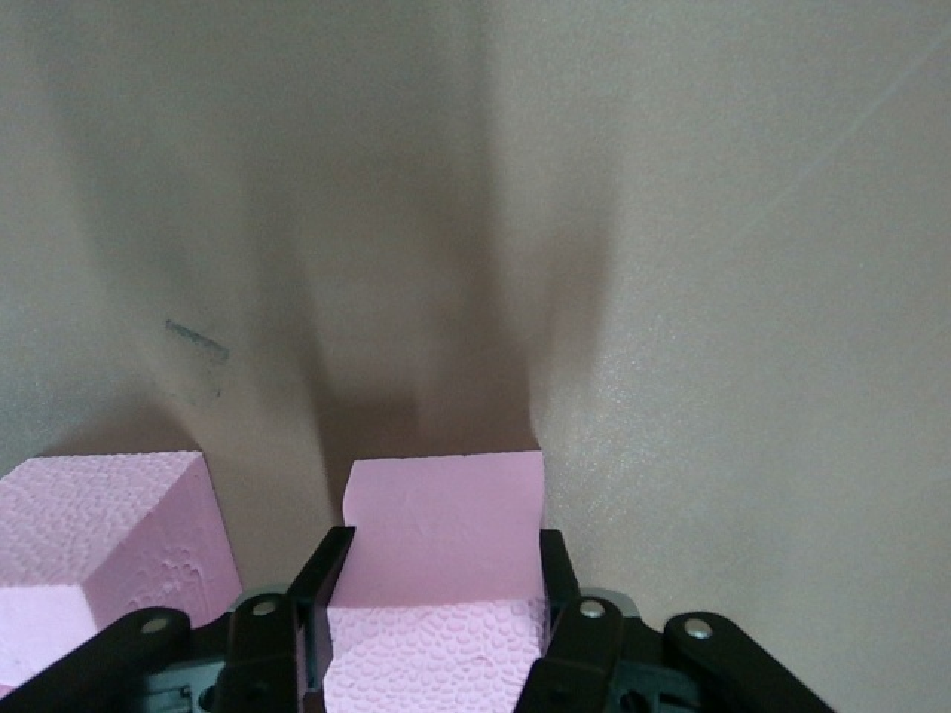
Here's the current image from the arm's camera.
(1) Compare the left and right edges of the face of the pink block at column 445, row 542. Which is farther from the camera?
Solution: Left
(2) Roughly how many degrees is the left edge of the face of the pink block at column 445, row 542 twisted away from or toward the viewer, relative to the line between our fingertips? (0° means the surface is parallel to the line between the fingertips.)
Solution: Away by 4 degrees
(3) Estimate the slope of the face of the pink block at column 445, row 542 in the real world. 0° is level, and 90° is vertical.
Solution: 86 degrees
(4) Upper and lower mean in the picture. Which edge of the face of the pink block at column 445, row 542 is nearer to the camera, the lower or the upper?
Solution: Lower
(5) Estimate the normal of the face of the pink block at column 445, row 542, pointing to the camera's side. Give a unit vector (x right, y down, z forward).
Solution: [-0.09, -0.90, -0.42]
